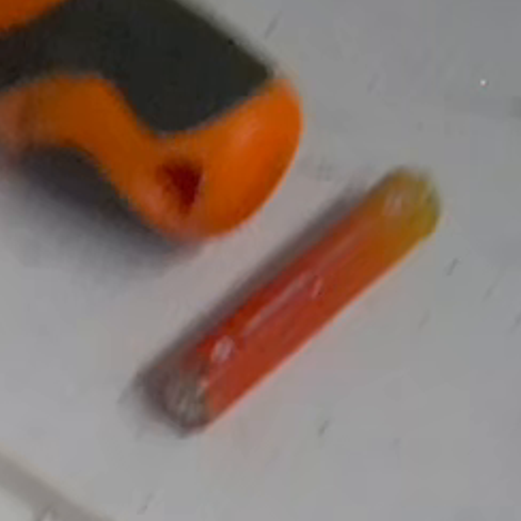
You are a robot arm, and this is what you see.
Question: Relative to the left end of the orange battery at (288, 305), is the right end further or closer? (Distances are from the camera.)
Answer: further

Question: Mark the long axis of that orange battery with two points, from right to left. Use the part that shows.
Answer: (431, 183) and (161, 414)

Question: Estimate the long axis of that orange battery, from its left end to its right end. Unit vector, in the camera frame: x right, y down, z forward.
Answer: [0.66, -0.52, 0.54]

